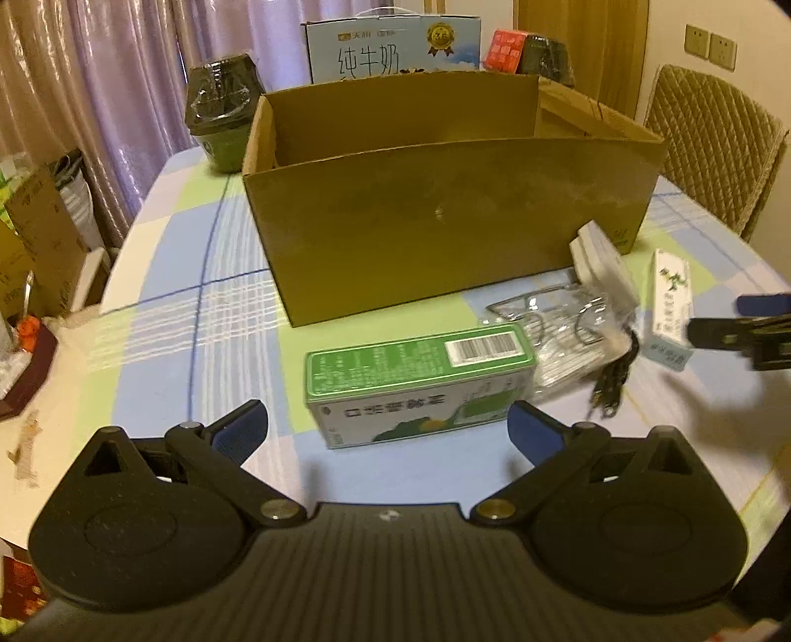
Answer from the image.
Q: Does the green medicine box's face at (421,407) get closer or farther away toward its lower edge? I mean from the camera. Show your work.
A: Normal (right, down, forward): x=0.16, y=0.69, z=-0.70
Result: farther away
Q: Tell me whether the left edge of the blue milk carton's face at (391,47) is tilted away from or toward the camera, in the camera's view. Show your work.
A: Normal (right, down, forward): x=0.31, y=0.69, z=-0.65
Result: toward
